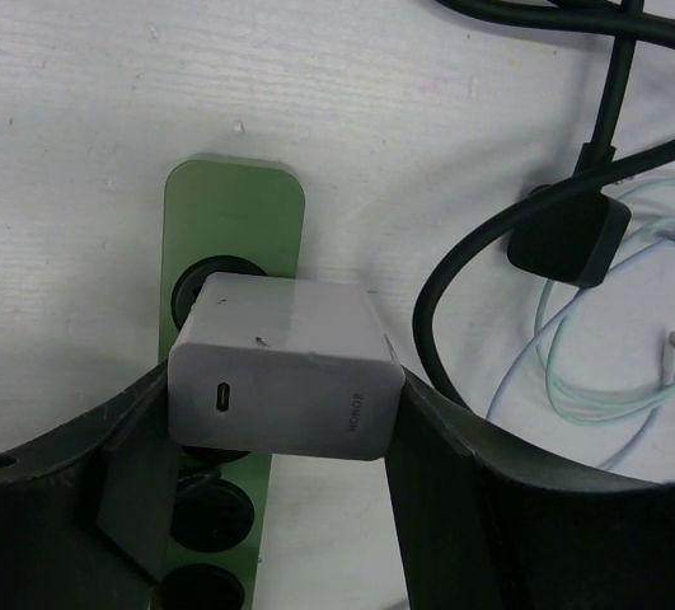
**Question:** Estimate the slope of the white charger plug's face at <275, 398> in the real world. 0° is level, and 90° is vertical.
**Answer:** 9°.

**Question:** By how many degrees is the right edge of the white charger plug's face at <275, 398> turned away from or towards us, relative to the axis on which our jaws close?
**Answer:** 1° towards us.

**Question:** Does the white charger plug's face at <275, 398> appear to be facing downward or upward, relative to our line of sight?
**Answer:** Downward.

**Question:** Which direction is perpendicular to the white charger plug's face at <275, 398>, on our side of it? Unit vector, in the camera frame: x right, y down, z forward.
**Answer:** [0.07, 0.31, -0.95]

